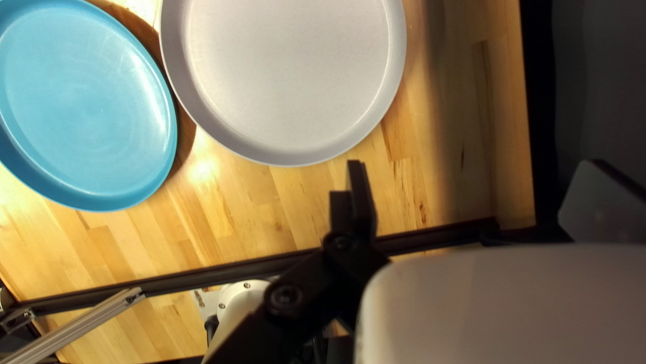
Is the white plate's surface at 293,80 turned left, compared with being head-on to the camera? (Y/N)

Y

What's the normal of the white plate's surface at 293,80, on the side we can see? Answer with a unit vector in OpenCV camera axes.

x=-0.09, y=0.37, z=-0.92

